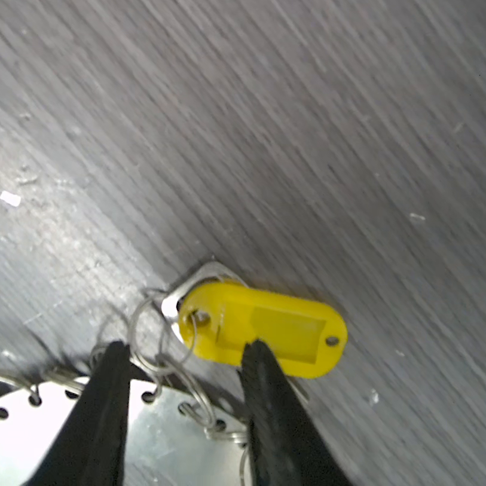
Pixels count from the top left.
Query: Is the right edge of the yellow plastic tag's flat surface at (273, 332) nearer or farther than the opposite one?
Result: Farther
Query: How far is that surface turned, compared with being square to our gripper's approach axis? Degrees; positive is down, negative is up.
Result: -18
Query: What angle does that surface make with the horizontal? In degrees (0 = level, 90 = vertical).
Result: 3 deg
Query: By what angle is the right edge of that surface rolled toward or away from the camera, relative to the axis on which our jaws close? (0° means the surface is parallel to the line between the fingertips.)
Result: 1 deg toward
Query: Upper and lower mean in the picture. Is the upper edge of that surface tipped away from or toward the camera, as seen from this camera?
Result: Toward
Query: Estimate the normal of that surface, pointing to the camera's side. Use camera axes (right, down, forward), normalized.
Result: (0.11, 0.40, -0.91)
